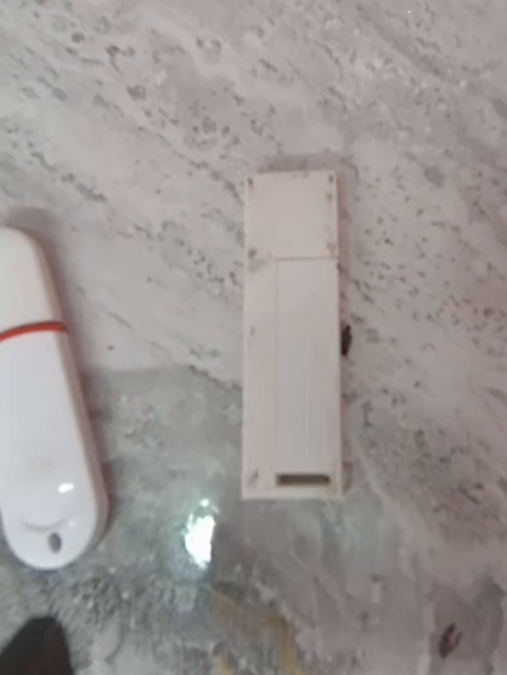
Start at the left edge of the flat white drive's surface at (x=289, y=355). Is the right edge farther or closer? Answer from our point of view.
closer
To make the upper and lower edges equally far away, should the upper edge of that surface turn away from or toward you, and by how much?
turn it 5 deg toward me
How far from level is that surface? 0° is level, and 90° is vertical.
6 deg
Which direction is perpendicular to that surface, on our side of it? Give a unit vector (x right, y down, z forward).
x=-0.24, y=-0.10, z=-0.97
